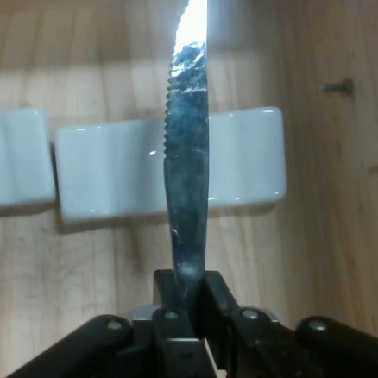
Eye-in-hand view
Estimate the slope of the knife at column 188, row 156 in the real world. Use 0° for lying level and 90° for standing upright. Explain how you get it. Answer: Ends: upper column 189, row 0; lower column 188, row 303
Axis, lower to upper (right, down, forward): (0.00, -1.00, 0.08)
Up: (0.16, -0.17, -0.97)
Result: 5°
